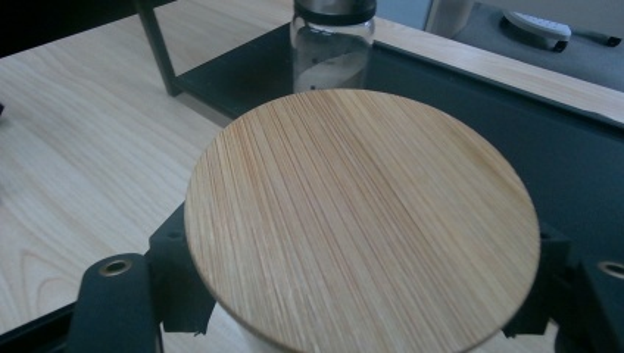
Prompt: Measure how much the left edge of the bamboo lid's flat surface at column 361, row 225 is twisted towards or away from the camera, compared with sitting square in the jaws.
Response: 0°

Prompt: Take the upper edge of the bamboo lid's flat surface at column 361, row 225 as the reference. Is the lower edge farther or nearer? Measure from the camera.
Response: Nearer

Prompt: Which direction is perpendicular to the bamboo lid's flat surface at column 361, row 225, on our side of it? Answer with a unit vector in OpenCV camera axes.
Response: (0.00, -0.65, -0.76)

